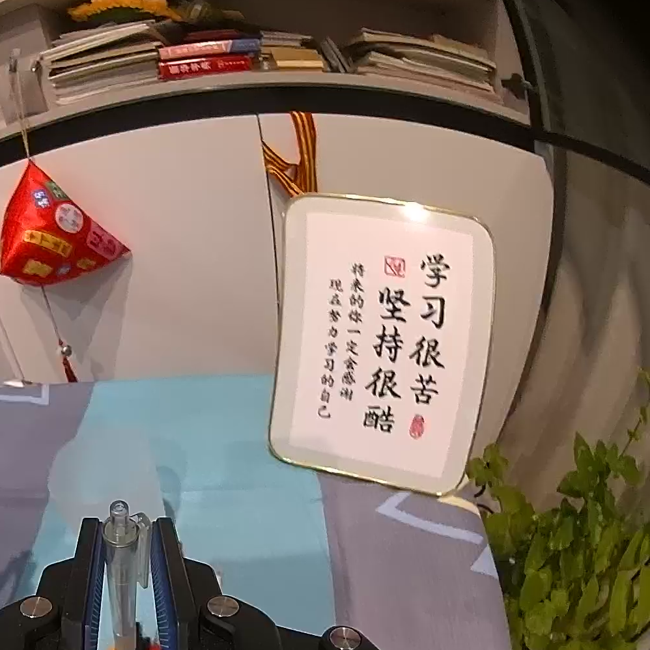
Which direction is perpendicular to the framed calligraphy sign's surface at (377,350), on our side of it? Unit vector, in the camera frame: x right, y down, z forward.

(-0.09, 0.02, -1.00)

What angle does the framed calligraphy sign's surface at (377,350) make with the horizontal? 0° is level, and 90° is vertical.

65°.

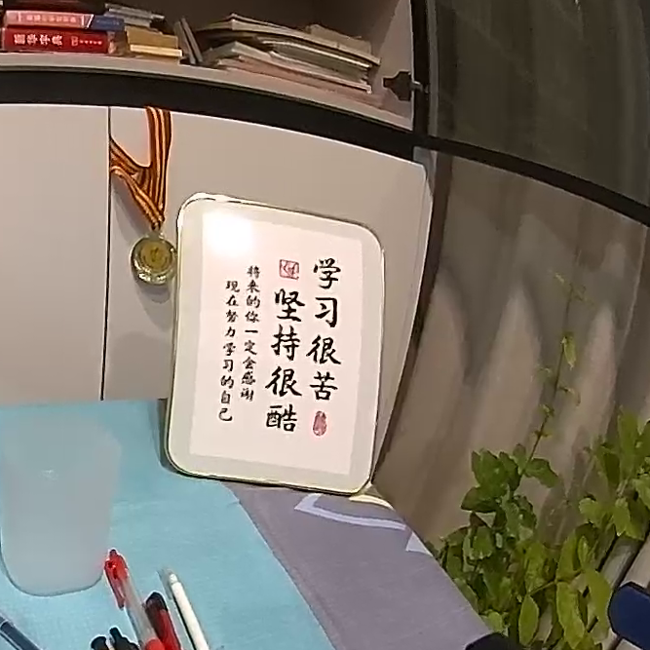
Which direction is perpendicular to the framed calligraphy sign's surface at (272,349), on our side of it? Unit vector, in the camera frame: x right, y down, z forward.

(0.34, -0.13, -0.93)

